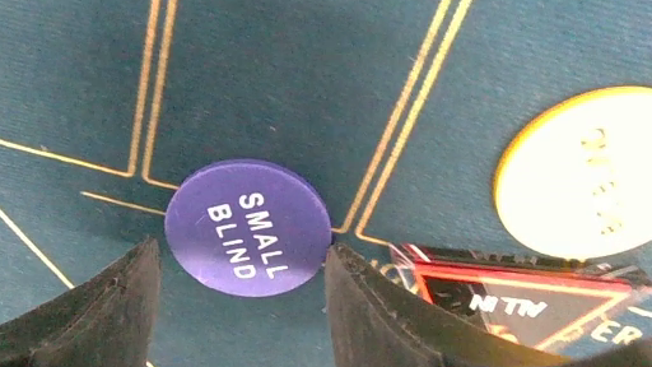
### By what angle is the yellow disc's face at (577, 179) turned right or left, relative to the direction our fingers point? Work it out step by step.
Normal (right, down, forward): x=0.03, y=0.51, z=-0.86
Fingers: x=-0.10, y=-0.76, z=0.65
Result: left by 6°

